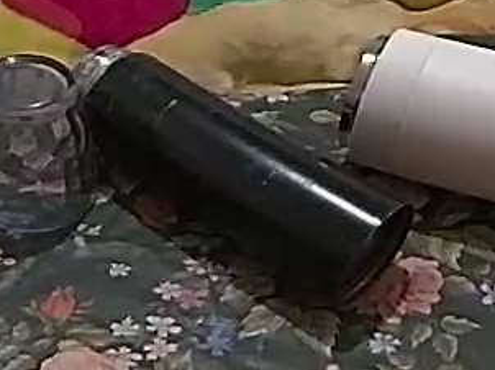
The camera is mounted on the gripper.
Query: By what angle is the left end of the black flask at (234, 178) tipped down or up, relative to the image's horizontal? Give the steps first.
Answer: Ends: left (88, 73); right (385, 274)
Result: 34 degrees up
